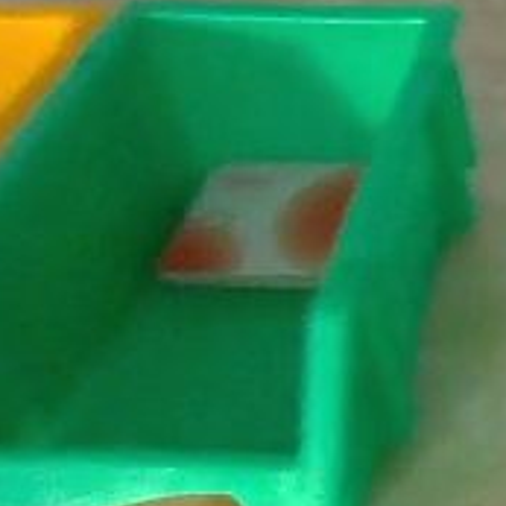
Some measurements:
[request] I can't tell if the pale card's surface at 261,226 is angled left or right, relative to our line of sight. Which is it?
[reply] left
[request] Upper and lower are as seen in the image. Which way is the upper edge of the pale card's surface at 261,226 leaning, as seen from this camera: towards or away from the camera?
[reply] away from the camera
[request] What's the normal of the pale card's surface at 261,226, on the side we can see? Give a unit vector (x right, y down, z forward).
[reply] (-0.31, -0.64, -0.70)
